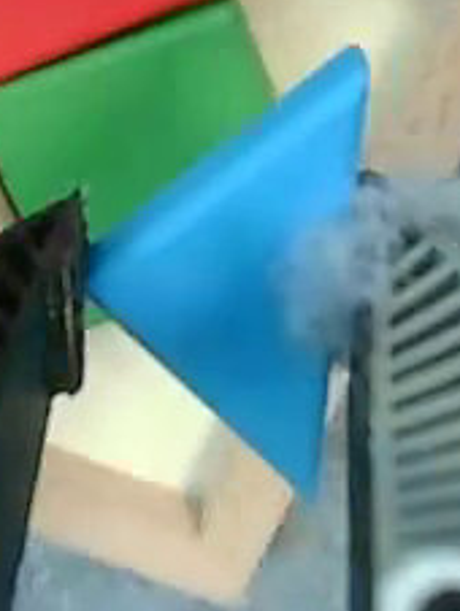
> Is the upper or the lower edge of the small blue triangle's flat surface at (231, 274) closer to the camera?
Upper.
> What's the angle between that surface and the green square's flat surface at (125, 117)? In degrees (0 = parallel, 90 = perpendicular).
8°.
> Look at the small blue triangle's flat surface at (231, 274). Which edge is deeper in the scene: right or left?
Right.
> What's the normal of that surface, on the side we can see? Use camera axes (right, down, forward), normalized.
[0.16, 0.57, -0.81]
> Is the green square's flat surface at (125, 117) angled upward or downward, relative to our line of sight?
Down.
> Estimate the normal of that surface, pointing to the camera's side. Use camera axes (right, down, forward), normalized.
[0.02, 0.56, -0.83]
